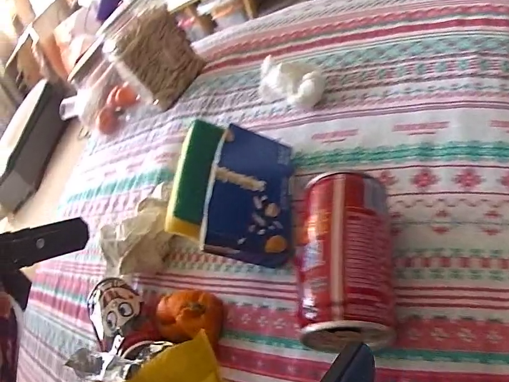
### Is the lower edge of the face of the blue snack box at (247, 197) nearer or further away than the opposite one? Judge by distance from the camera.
nearer

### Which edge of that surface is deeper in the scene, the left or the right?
right

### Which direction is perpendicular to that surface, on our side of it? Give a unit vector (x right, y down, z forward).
(0.38, -0.53, -0.76)

